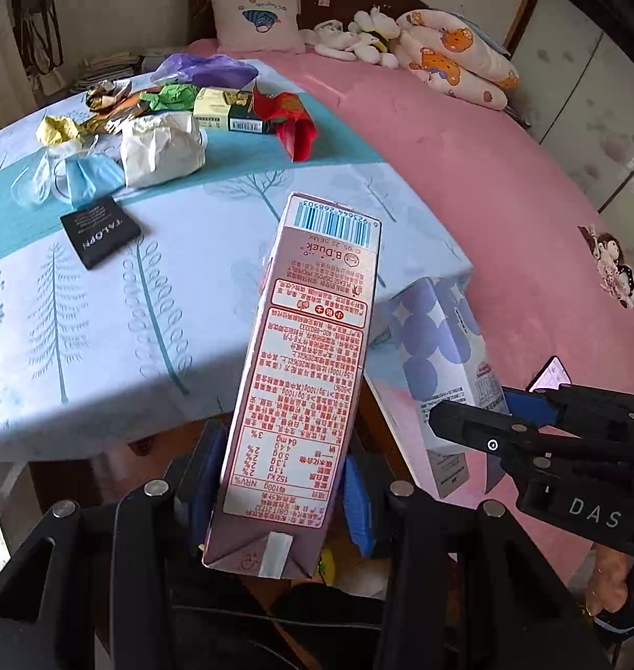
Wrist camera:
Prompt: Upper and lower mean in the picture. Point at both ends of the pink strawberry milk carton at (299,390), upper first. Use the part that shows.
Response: (330,197) and (260,579)

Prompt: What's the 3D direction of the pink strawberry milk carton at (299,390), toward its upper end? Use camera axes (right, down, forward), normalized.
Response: [0.16, -0.95, 0.25]

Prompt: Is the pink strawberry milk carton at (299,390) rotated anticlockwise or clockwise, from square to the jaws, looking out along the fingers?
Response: Clockwise

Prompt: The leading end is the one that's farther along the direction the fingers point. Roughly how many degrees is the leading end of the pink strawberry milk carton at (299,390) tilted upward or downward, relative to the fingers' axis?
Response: 64 deg upward

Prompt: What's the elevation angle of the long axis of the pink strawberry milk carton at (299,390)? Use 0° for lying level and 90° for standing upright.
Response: 12 deg

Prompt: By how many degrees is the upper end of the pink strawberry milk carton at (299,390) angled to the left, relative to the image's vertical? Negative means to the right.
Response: -10

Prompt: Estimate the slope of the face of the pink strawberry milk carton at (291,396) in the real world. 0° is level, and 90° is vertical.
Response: 13 deg

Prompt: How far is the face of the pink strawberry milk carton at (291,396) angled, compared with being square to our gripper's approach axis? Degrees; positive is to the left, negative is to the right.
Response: -7

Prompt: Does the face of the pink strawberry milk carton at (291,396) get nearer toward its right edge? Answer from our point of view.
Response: No

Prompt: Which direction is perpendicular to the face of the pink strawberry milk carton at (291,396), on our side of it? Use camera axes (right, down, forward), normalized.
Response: [0.25, -0.21, -0.95]

